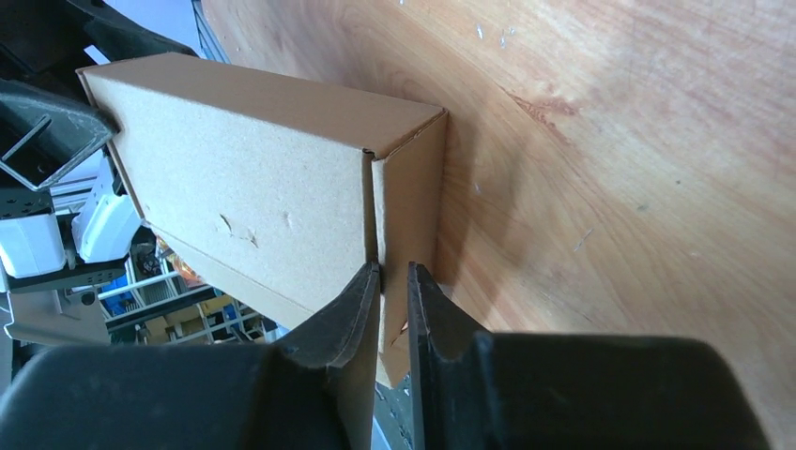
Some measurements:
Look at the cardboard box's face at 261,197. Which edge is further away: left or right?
Left.

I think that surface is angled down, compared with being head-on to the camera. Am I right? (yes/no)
Yes.

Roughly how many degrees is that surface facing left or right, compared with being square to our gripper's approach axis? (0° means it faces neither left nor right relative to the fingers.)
32° left.

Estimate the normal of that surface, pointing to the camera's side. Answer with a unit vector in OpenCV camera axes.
x=-0.52, y=0.49, z=-0.70

